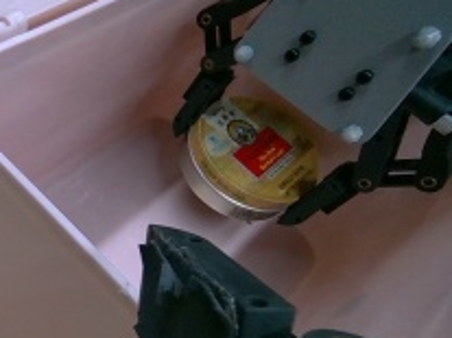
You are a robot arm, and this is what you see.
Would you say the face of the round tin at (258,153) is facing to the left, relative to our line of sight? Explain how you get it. Normal (right, down, forward): [0.43, -0.50, -0.75]
Result: no
